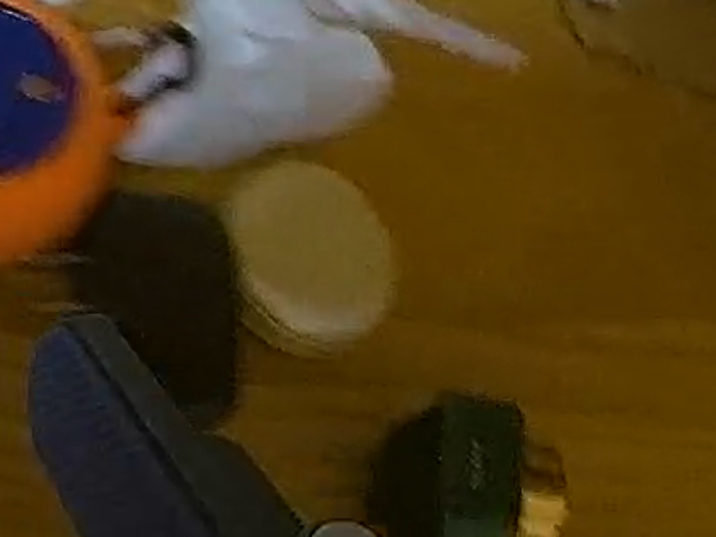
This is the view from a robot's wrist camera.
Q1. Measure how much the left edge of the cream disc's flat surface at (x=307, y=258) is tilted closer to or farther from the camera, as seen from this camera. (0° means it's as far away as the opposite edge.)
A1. closer by 30 degrees

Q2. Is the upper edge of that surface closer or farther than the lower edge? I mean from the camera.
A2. farther

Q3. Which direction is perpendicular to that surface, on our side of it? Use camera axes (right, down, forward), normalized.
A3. [0.48, -0.42, -0.77]

